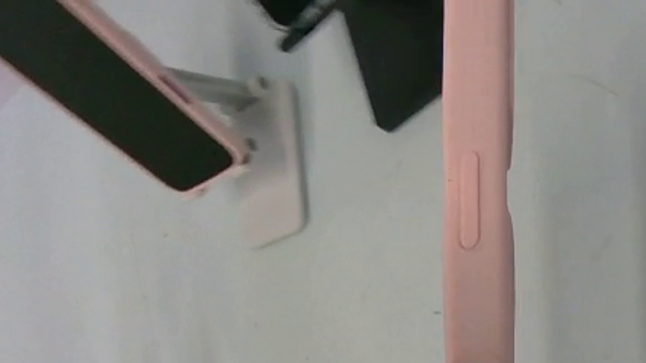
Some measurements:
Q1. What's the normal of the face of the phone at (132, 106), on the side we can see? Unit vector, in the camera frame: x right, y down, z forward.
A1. (-0.30, 0.69, -0.66)

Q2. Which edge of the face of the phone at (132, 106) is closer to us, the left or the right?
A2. Right.

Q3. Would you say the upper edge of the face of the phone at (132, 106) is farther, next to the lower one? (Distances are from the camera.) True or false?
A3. False.

